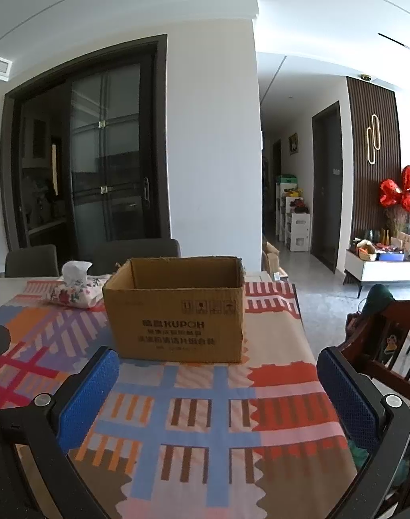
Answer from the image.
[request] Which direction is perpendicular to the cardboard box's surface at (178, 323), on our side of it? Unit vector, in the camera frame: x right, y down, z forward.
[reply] [-0.09, 0.34, -0.93]
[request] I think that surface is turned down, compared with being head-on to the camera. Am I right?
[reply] Yes.
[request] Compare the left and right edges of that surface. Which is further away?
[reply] Left.
